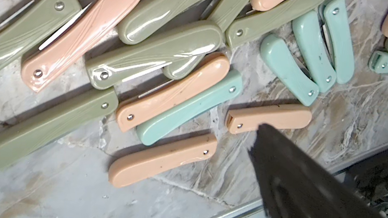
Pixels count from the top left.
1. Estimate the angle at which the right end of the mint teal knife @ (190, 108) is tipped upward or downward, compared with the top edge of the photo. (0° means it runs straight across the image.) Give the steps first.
Ends: right (244, 79); left (138, 137)
Result: 29° upward
